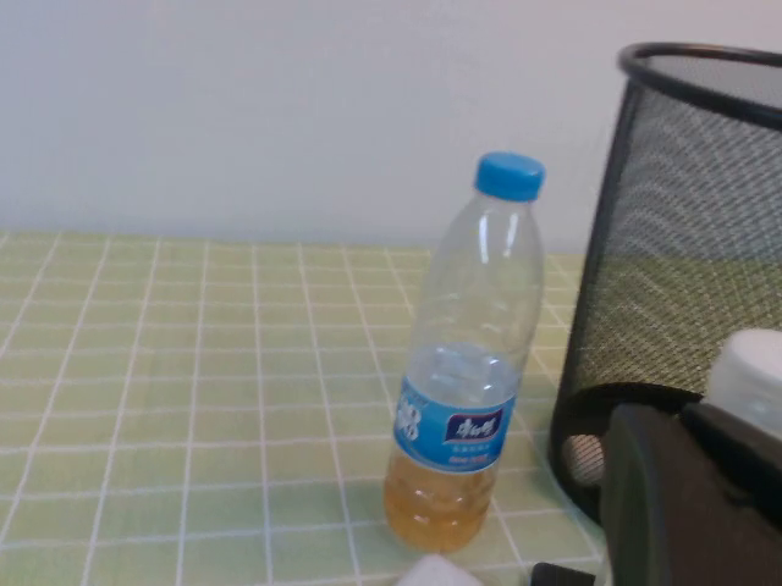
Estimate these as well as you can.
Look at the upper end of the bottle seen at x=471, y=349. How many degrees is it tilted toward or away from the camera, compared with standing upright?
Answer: 7 degrees away from the camera
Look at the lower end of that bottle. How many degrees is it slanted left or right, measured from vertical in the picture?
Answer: 11 degrees left
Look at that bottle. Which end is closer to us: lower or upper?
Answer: the upper end
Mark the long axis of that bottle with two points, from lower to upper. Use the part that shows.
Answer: x=432, y=551 and x=511, y=153
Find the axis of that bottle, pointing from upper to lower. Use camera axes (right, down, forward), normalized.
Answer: x=-0.14, y=0.92, z=0.36
